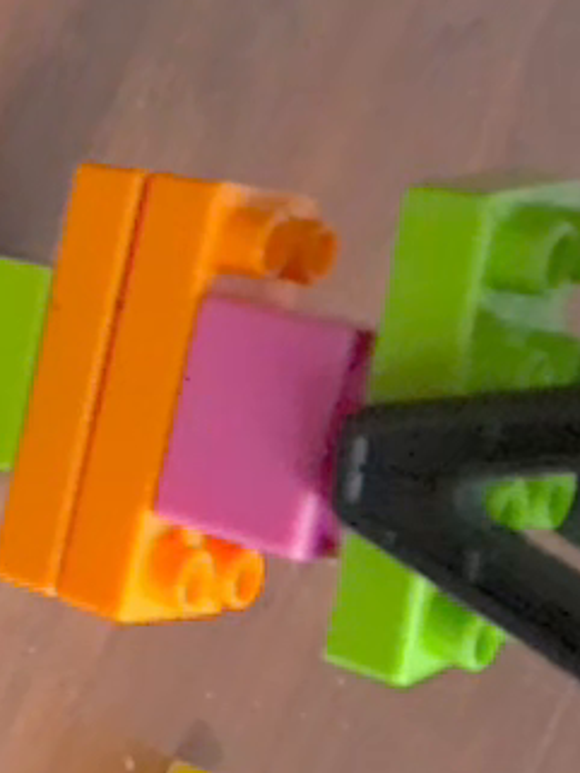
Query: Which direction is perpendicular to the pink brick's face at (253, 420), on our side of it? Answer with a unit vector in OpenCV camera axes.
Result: x=0.01, y=0.10, z=-1.00
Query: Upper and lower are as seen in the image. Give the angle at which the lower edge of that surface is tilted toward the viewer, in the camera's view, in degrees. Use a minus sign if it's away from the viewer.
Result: -6
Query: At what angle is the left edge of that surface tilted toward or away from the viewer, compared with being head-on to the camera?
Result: 0 degrees.
